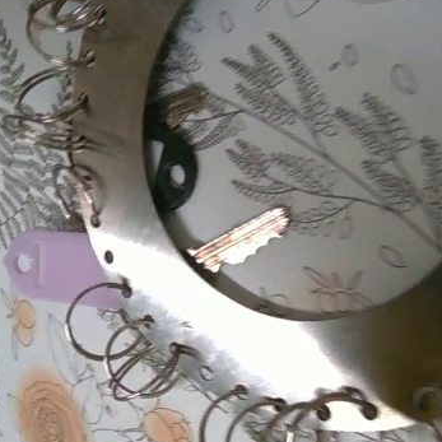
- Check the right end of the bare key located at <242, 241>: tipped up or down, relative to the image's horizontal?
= up
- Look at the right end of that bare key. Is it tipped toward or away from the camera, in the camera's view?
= toward
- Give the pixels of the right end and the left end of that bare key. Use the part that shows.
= <290, 215> and <195, 266>
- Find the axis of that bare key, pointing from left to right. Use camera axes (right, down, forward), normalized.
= (0.77, -0.44, -0.47)
